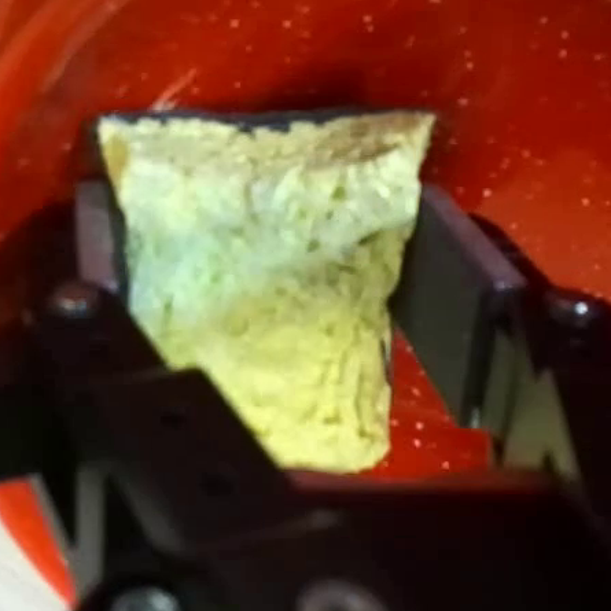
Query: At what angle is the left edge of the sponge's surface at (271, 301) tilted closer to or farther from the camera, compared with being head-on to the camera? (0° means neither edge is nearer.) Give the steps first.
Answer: Normal (right, down, forward): (0.24, 0.32, -0.92)
Result: 13 deg closer to the camera
